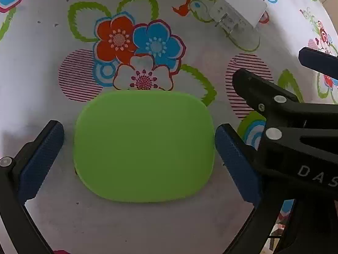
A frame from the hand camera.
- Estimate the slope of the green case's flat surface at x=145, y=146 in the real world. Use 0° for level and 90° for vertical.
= 0 degrees
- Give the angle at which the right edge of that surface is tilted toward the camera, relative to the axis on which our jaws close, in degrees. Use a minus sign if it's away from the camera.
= -4
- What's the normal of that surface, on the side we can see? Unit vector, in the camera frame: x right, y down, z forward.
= (0.24, -0.05, -0.97)
